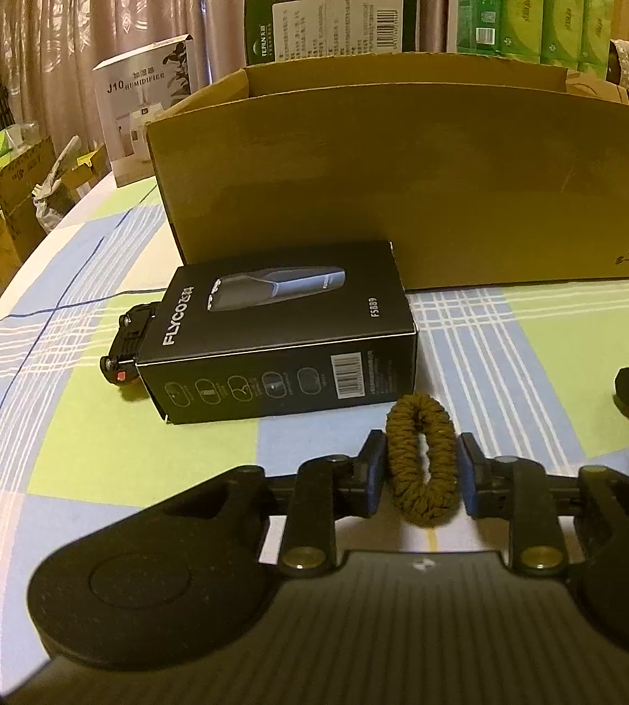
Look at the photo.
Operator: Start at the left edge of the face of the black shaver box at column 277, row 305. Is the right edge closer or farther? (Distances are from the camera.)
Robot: Closer.
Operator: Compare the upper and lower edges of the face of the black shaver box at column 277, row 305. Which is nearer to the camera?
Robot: Lower.
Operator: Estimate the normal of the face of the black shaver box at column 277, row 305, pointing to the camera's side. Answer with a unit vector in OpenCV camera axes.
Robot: x=-0.15, y=-0.69, z=-0.70
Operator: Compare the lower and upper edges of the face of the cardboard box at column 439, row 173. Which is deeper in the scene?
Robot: Lower.
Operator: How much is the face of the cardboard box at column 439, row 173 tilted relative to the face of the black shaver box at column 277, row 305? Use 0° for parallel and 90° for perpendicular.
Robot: 89°.
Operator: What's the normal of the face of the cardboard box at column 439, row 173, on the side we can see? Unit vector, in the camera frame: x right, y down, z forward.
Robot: x=-0.02, y=0.73, z=-0.68
